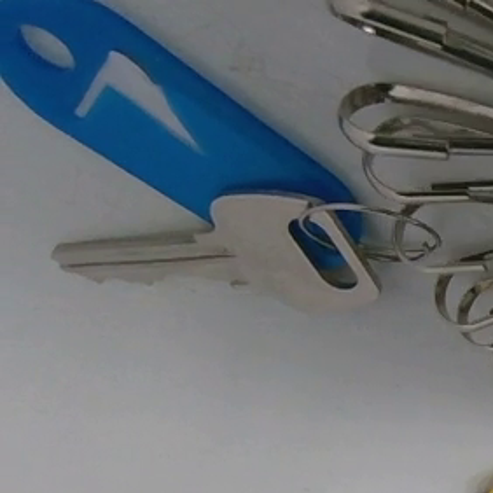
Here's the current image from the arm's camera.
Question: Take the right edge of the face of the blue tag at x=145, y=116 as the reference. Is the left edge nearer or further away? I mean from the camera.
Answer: further away

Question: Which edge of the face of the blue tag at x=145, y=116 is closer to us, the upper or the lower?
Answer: the upper edge

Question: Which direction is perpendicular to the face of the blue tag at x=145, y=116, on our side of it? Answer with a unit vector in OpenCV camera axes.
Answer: [-0.35, 0.62, -0.70]

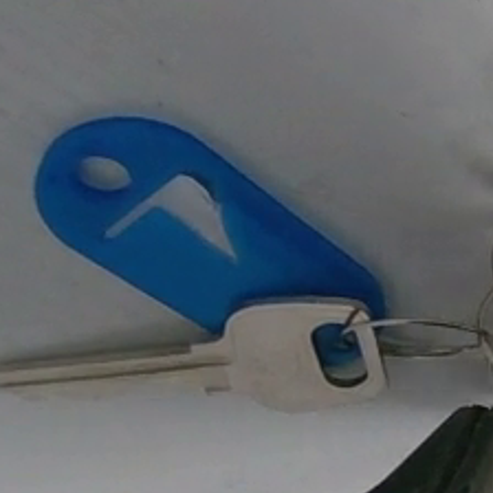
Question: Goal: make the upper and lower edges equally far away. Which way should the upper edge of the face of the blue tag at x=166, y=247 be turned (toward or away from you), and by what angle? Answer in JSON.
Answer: {"turn": "away", "degrees": 39}

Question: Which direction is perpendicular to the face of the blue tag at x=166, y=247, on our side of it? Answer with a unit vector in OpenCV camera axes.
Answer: [-0.07, 0.62, -0.78]

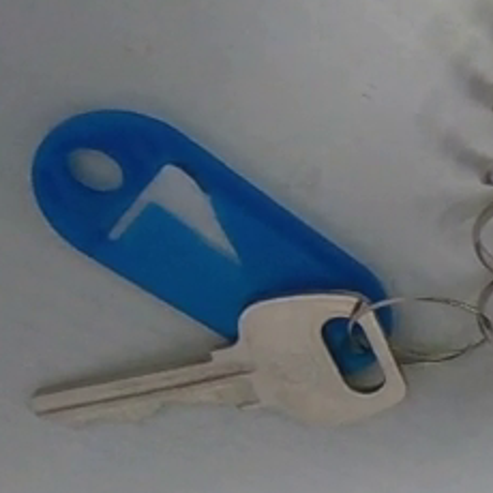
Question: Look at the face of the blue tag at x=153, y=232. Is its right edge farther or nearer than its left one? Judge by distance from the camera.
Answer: nearer

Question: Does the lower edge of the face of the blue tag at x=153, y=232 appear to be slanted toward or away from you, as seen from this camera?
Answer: away

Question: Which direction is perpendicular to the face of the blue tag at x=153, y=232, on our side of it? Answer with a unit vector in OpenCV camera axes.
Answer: [-0.15, 0.41, -0.90]

